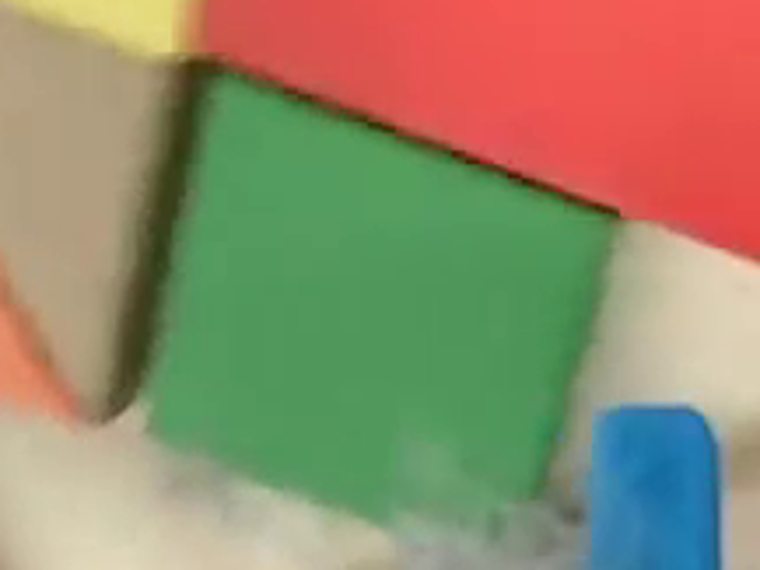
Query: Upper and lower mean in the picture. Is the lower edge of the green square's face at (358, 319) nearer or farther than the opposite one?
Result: Farther.
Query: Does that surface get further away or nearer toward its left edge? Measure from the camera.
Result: Further away.
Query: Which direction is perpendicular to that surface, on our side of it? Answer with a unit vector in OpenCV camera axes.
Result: x=-0.35, y=0.29, z=-0.89
